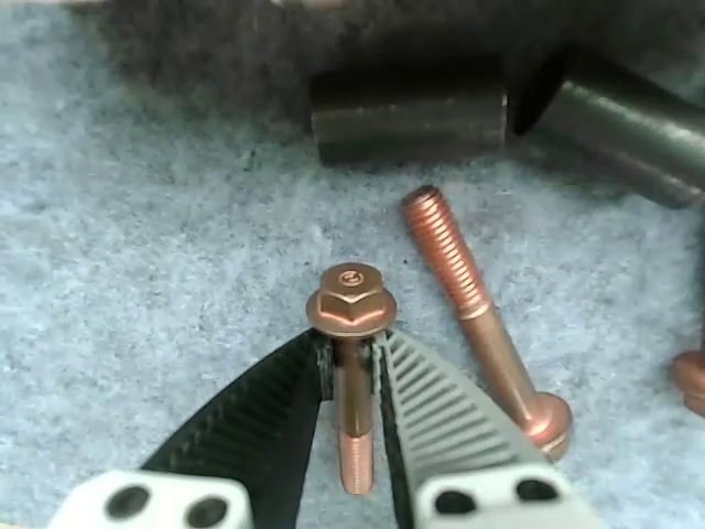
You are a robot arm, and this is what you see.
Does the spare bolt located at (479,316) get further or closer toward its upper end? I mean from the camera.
Closer.
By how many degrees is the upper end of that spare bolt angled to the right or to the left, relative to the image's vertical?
Left by 27 deg.
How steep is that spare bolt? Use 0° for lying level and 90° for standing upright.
4 deg.
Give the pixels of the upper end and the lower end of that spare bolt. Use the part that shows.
(415,190) and (552,460)
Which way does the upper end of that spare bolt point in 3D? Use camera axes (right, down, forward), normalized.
x=-0.48, y=-0.83, z=-0.28
